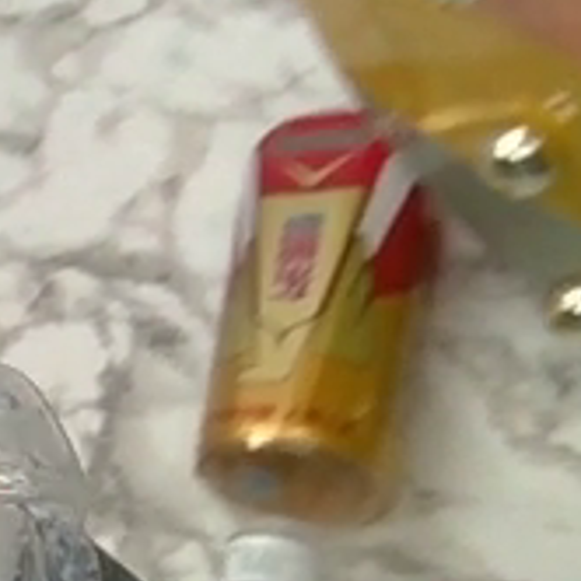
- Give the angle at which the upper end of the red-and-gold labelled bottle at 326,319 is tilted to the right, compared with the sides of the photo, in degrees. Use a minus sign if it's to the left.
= 8
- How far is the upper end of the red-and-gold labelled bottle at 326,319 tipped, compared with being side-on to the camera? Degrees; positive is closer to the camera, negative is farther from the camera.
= -28
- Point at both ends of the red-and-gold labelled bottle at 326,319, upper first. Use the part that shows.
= 353,113 and 299,522
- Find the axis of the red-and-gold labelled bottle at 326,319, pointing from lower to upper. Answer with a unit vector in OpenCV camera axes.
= [0.11, -0.88, 0.47]
